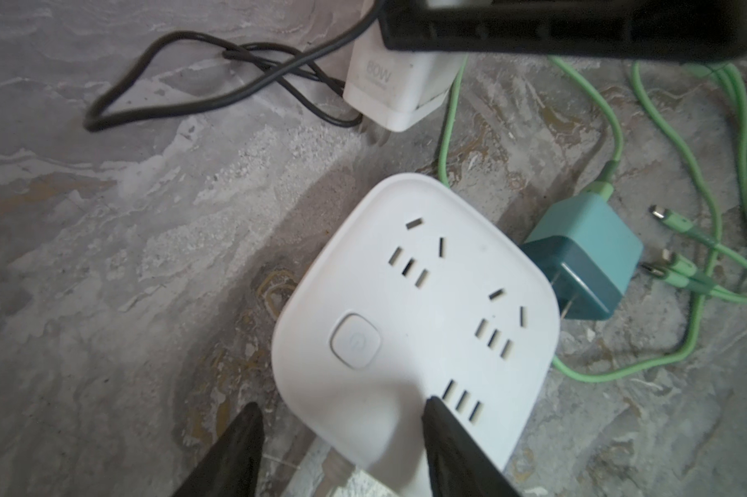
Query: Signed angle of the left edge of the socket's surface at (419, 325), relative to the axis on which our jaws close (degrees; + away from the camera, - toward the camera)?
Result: -9
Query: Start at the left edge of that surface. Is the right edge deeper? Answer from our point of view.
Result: Yes
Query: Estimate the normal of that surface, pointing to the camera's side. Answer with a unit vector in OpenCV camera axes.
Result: x=0.27, y=-0.18, z=-0.95
